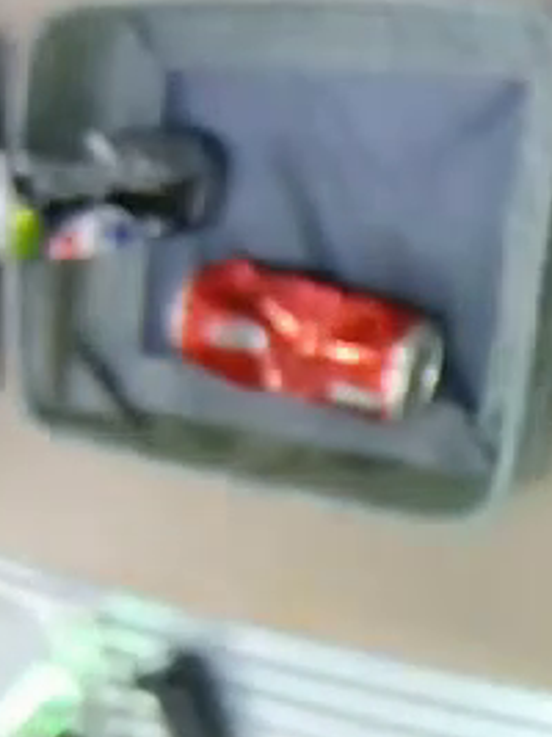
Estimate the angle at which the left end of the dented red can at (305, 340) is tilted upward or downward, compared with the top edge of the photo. Upward by 16°.
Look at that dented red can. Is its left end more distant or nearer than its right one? More distant.
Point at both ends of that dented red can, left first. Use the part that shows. (173, 303) and (438, 378)
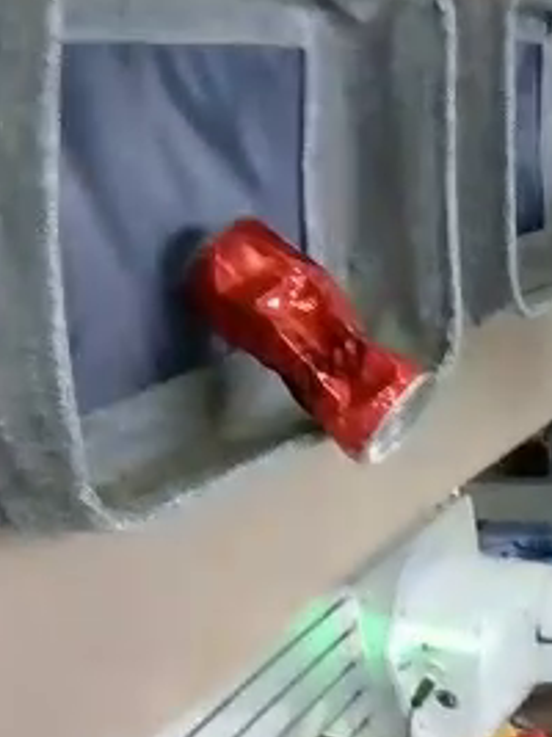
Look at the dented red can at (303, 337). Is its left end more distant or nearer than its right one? More distant.
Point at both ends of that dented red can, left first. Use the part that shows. (206, 240) and (403, 434)
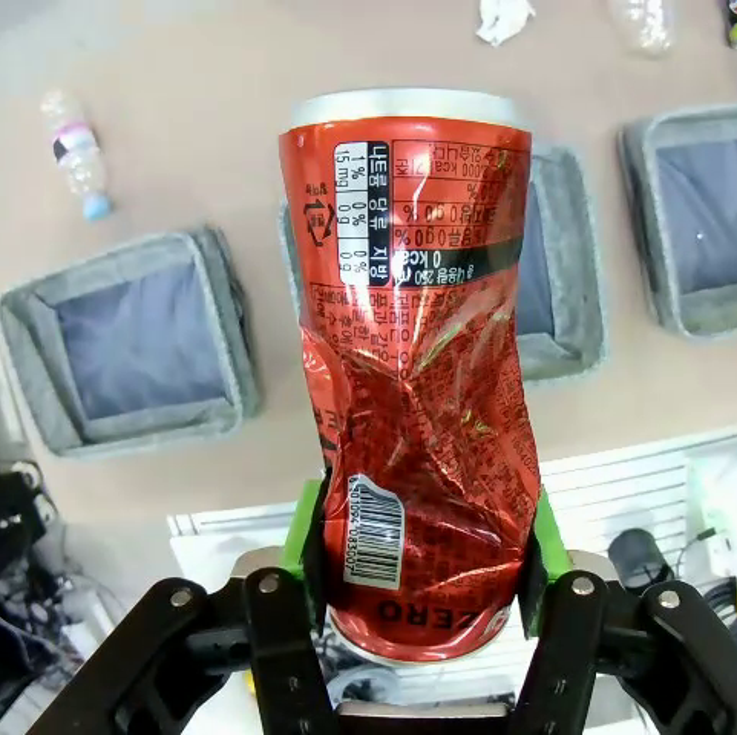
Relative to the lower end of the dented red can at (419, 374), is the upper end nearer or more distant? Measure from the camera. Nearer.
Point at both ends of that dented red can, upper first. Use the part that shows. (407, 88) and (426, 661)
